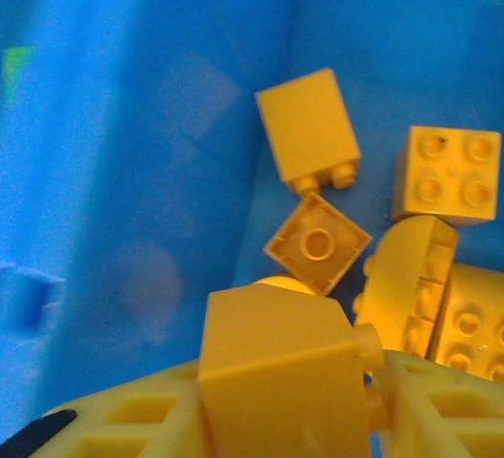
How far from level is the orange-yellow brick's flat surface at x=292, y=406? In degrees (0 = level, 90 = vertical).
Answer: 23°.
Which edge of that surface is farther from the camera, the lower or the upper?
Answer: The lower edge.
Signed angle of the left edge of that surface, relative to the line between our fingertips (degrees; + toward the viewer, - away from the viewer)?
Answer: 9
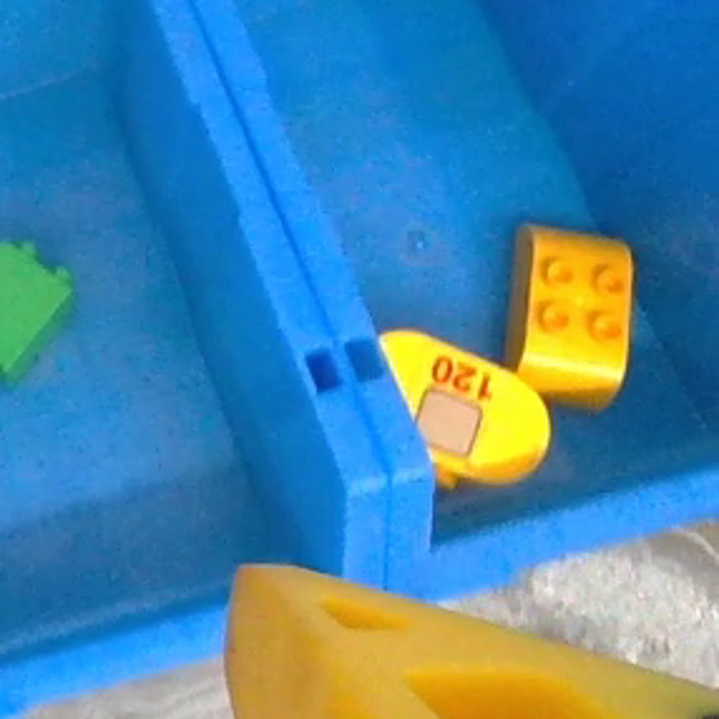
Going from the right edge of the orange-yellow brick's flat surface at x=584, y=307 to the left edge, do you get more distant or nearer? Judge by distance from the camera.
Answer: Nearer.
